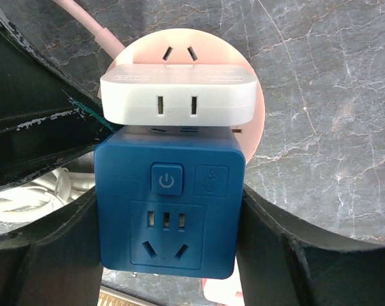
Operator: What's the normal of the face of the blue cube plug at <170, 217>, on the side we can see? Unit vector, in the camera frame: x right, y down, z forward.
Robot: [-0.01, 0.22, -0.98]
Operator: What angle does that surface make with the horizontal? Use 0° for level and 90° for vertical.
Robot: 6 degrees.
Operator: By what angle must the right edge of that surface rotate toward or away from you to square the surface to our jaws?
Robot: Turn it 4 degrees away from me.
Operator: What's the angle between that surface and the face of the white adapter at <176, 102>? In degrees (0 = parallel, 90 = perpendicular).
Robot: 5 degrees.
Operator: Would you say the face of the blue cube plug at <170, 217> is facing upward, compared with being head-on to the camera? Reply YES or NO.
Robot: NO
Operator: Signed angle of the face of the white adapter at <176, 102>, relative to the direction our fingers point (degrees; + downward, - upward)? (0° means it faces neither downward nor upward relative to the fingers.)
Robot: -33
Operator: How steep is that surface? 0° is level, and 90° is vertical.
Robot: 1 degree.
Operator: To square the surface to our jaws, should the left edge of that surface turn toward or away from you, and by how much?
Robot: Turn it 3 degrees toward me.
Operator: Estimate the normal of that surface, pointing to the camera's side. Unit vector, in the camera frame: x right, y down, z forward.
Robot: [0.01, 0.31, -0.95]
